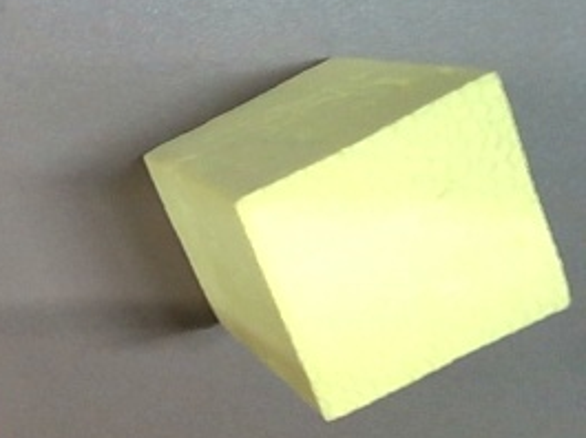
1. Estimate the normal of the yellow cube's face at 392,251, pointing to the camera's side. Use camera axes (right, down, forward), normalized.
x=0.43, y=0.23, z=-0.87
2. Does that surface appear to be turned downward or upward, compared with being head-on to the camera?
Down
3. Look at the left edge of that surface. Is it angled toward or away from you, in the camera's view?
Toward
